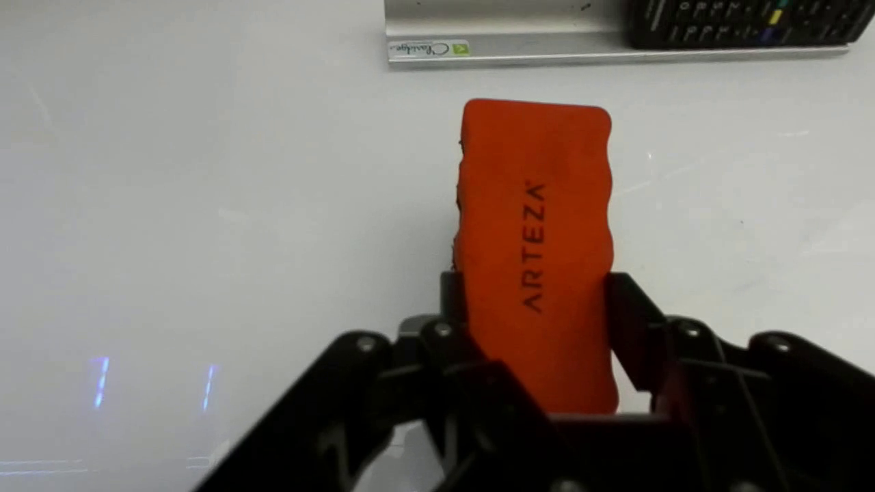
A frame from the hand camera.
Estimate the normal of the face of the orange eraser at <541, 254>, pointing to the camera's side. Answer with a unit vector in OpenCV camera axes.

x=0.04, y=-0.22, z=-0.97

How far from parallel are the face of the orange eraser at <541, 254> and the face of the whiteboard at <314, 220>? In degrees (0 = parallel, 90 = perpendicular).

16 degrees

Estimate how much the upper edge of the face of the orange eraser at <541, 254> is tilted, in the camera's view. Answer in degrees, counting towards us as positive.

-12

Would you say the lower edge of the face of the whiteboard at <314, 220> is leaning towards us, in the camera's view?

yes

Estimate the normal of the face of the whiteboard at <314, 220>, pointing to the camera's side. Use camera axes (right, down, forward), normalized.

x=0.07, y=-0.48, z=-0.88

